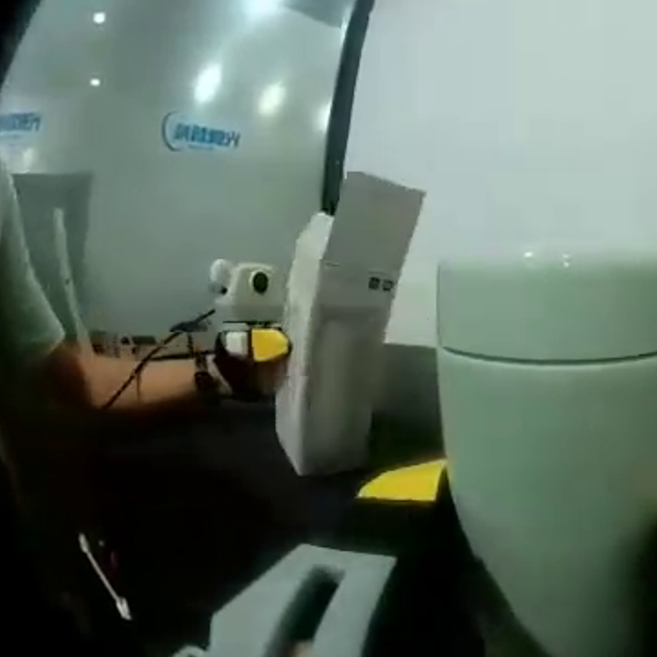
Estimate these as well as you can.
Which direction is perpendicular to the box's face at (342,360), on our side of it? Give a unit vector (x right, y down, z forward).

(0.13, 0.38, -0.92)

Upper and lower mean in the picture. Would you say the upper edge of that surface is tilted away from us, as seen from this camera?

nope

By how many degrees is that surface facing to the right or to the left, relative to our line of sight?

right by 11°

